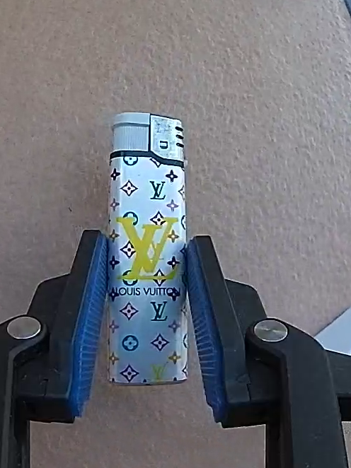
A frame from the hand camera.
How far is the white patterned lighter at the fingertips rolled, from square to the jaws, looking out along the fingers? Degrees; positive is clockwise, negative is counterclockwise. 0
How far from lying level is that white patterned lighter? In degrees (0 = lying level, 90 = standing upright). 0°
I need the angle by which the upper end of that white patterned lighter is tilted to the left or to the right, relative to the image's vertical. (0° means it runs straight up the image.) 0°
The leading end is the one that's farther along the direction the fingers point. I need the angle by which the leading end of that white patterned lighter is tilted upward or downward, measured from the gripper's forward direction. Up by 53°
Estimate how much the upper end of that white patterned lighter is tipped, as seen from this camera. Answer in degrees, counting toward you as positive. -7
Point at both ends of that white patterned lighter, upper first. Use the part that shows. (148, 112) and (147, 385)
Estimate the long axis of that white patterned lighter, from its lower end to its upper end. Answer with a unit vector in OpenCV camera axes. [-0.01, -0.99, 0.14]
